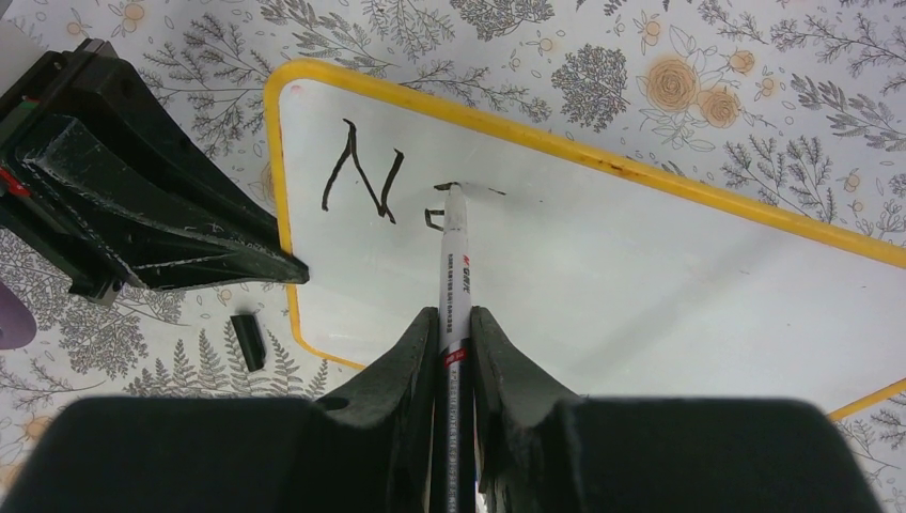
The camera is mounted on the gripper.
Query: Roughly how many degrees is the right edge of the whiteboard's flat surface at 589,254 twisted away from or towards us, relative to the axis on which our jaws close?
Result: 12° towards.
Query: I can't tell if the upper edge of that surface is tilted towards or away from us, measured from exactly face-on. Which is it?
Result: Towards.
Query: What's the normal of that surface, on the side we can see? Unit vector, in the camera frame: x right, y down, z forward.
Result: (-0.22, 0.72, -0.66)
